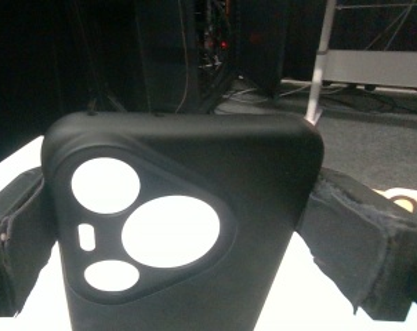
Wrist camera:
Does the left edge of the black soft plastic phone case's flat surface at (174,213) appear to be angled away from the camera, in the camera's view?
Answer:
no
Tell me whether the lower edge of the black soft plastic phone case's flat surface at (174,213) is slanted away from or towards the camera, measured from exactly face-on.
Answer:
away from the camera
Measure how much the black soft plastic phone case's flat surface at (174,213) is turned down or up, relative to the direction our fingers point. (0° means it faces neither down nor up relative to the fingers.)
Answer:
down by 6 degrees
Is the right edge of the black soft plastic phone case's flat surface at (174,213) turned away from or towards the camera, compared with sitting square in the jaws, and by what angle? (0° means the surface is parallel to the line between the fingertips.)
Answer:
away from the camera by 3 degrees
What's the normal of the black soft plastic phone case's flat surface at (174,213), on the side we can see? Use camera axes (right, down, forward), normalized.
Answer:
(0.24, 0.41, -0.88)
